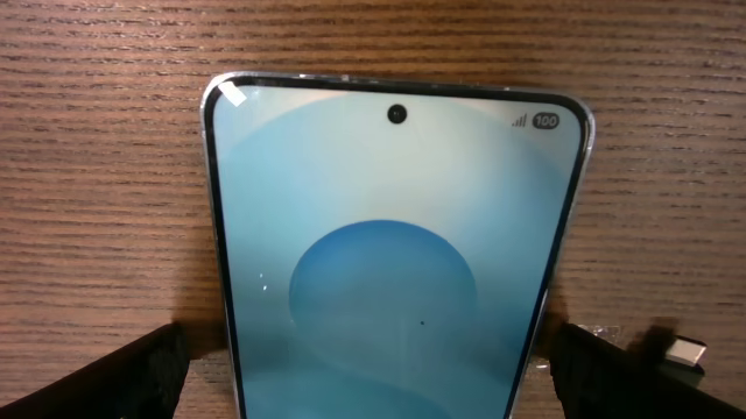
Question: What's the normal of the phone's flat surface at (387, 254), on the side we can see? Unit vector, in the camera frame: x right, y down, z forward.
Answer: [0.01, 0.40, -0.92]

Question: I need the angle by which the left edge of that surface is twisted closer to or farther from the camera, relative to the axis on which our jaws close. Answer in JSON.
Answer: {"direction": "closer", "degrees": 1}

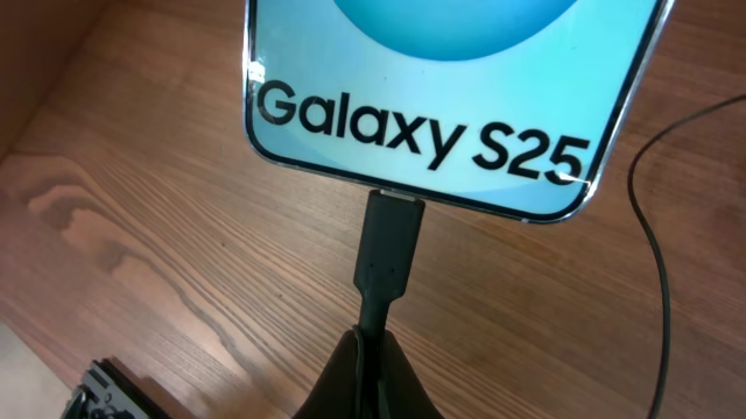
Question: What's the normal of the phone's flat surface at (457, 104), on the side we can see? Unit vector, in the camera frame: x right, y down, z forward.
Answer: [-0.16, 0.35, -0.92]

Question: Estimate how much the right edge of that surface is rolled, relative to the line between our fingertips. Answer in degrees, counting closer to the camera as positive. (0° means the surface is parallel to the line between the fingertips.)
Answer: 9

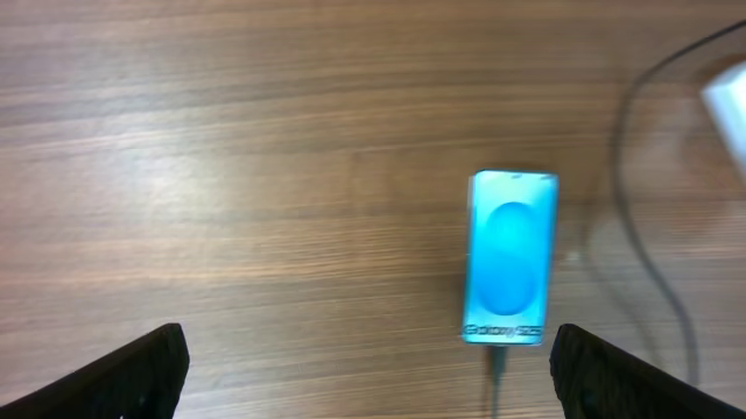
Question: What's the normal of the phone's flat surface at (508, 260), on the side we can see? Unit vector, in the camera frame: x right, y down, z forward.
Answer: [0.04, 0.08, -1.00]

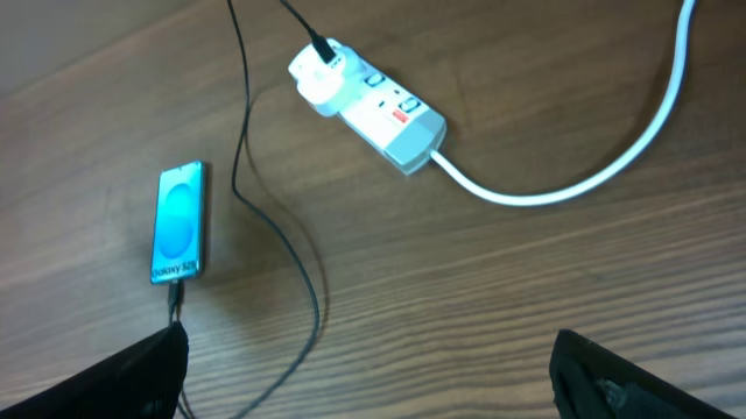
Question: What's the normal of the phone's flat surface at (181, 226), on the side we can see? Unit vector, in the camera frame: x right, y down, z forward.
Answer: [-0.33, -0.31, -0.89]

